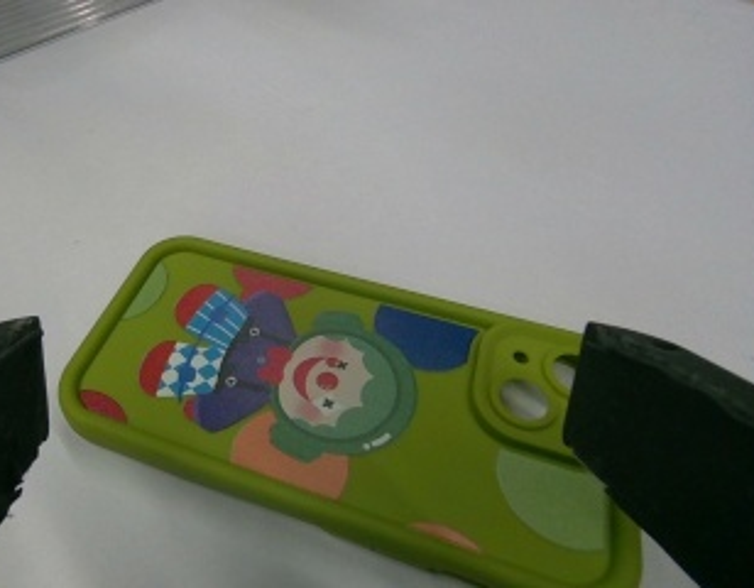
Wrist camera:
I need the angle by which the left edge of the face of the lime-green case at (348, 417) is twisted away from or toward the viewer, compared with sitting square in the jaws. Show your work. Normal (right, down, forward): (0.12, -0.61, -0.78)
Line between the fingertips: (0.97, 0.01, 0.24)
Result: 4° away
